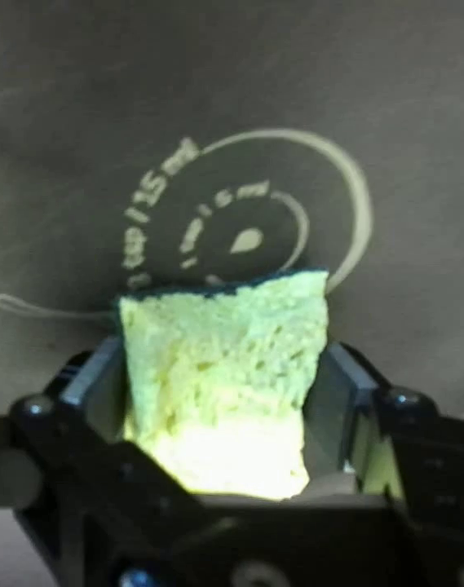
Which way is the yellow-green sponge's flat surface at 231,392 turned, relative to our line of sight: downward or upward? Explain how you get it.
Normal (right, down, forward): x=0.27, y=0.17, z=-0.95
Result: Downward.
